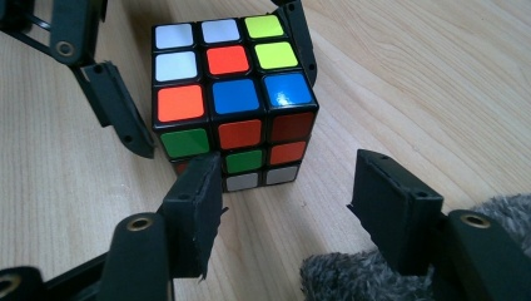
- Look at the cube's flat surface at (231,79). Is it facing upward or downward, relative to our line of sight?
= up
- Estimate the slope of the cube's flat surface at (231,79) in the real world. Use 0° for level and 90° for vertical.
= 2 degrees
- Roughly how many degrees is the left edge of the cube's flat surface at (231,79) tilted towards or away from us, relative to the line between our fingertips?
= towards by 2 degrees
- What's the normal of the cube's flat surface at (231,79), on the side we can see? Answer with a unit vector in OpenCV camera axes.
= x=0.05, y=-0.49, z=-0.87
